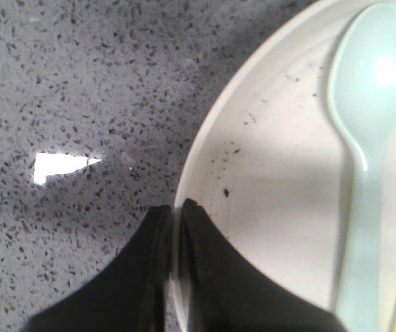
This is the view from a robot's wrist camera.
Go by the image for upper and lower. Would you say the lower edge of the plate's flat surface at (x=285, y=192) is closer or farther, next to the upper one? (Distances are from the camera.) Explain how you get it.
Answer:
Normal (right, down, forward): x=0.15, y=0.22, z=-0.96
Result: farther
